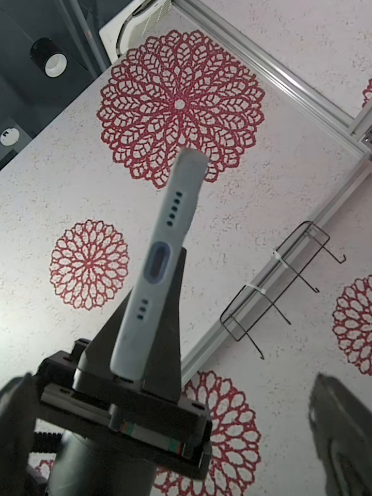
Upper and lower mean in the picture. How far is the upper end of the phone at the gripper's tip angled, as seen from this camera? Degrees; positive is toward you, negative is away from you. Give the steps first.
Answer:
Ends: upper (195, 150); lower (124, 378)
Axis, lower to upper (right, down, forward): [0.31, -0.95, -0.08]
Result: 8
